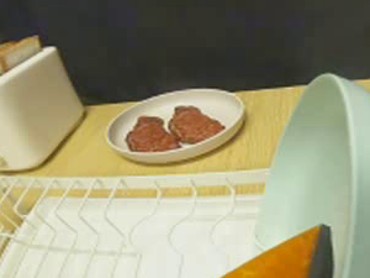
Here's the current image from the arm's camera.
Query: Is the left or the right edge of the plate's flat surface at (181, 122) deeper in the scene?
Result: left
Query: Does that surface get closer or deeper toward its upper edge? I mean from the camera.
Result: deeper
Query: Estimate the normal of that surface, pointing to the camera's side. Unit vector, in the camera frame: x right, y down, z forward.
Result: (-0.27, -0.82, -0.51)
